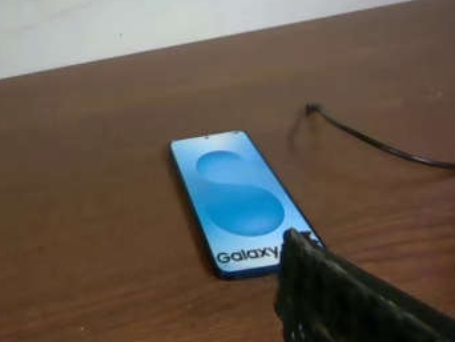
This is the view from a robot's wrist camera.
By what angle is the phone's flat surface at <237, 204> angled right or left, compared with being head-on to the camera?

4 deg right

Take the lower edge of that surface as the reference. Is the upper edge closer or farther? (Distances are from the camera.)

Farther

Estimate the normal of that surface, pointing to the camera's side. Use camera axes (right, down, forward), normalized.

x=0.03, y=-0.78, z=-0.63

